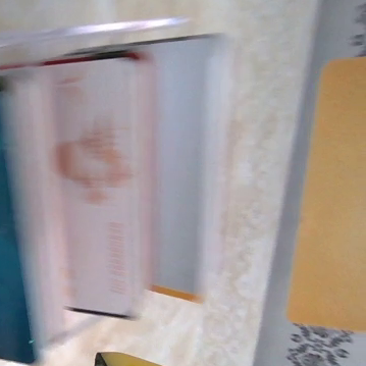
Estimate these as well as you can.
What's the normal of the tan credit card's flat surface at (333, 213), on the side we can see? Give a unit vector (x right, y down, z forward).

x=-0.22, y=0.25, z=-0.94

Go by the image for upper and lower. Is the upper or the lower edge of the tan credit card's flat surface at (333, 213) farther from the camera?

lower

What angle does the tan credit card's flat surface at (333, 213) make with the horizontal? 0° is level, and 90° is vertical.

77 degrees

